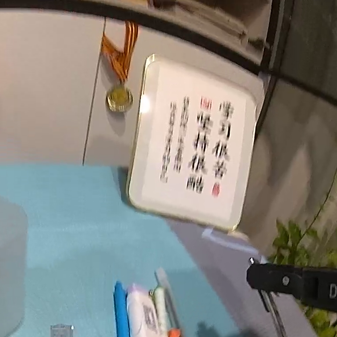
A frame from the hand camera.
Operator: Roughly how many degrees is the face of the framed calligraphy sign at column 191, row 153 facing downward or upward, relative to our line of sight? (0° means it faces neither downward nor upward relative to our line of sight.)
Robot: 5 degrees upward
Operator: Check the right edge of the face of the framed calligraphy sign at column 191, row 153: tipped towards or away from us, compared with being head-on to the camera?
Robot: Away from us
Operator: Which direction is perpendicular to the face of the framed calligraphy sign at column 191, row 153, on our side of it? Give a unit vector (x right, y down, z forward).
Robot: x=0.32, y=-0.03, z=-0.95
